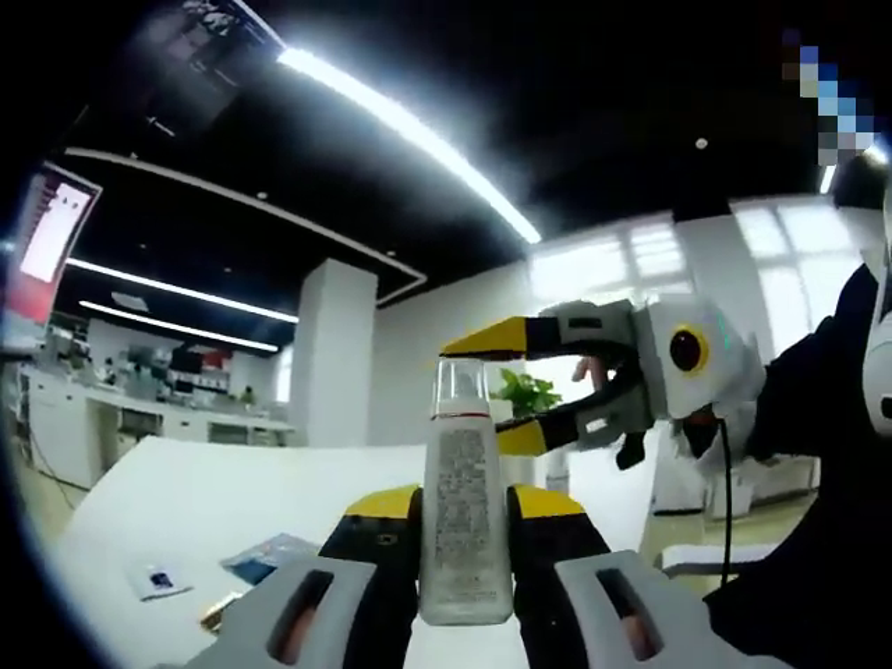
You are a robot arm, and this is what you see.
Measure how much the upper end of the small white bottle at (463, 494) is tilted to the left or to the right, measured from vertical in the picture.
Left by 1°
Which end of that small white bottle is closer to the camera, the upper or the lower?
Lower
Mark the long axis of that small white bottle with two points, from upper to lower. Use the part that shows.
(461, 359) and (465, 625)
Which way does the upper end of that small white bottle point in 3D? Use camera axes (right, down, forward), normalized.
x=0.03, y=-0.51, z=0.86
